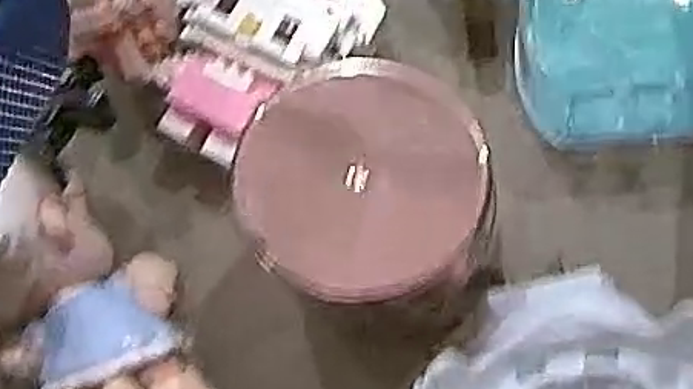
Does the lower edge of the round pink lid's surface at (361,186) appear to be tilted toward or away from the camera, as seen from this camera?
Toward the camera
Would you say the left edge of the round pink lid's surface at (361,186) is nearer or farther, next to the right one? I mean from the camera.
Farther
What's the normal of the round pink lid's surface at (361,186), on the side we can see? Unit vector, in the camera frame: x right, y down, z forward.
x=-0.19, y=-0.25, z=-0.95
